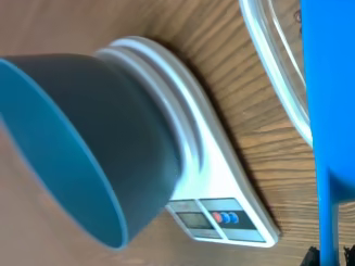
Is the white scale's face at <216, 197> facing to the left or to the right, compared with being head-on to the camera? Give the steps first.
Normal (right, down, forward): [-0.74, 0.49, -0.46]
Result: Left.

